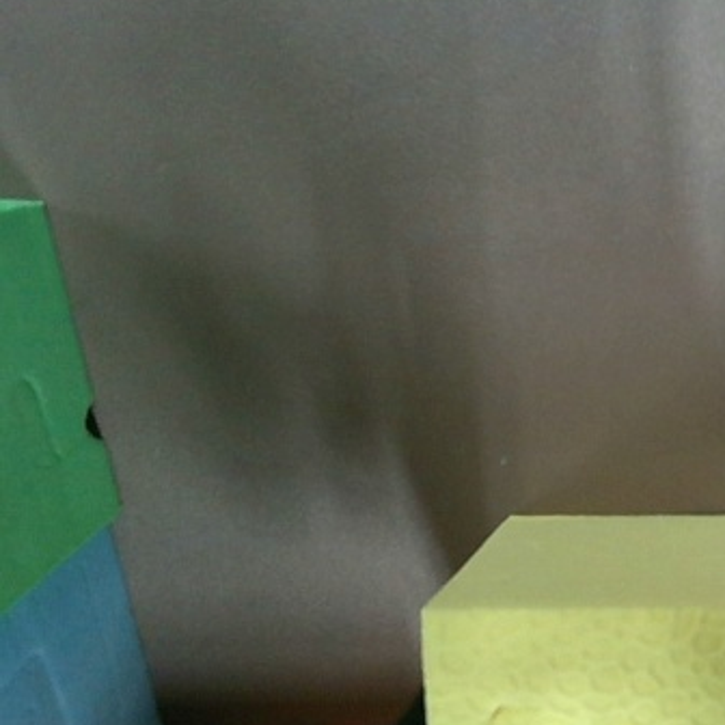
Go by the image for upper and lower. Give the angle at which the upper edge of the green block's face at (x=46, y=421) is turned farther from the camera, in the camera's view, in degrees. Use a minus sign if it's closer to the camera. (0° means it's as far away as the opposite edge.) 1
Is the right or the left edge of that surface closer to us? the left edge
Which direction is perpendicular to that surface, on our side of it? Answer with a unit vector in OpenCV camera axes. (0.96, -0.02, -0.28)
